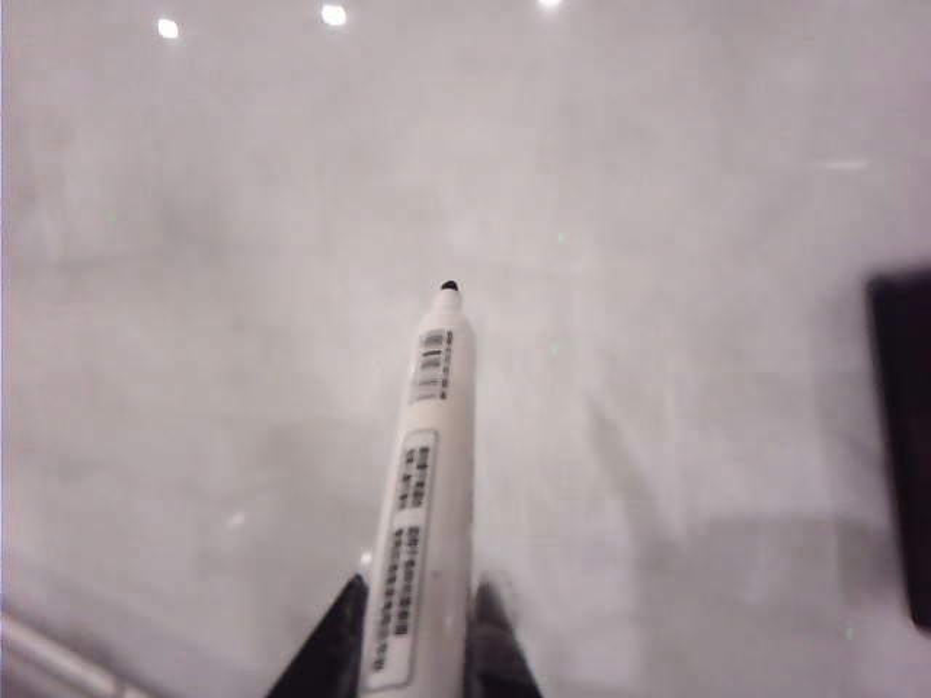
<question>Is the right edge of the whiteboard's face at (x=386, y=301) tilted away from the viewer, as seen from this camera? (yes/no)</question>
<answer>no</answer>
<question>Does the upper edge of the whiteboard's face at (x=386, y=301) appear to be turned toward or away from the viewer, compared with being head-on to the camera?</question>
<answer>toward</answer>
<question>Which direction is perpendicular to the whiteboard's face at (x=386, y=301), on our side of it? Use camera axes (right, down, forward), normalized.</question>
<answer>(-0.49, 0.22, -0.84)</answer>
